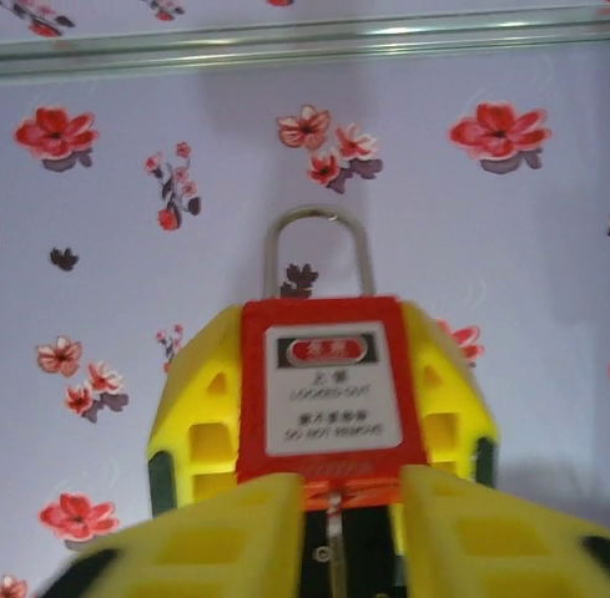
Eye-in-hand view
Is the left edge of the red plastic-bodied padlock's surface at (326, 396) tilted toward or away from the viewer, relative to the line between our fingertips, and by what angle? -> toward by 4°
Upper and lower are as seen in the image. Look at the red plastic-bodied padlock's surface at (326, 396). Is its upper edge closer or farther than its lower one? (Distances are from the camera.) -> farther
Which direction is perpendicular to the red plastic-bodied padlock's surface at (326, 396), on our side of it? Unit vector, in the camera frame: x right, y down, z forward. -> (-0.02, -0.59, -0.81)
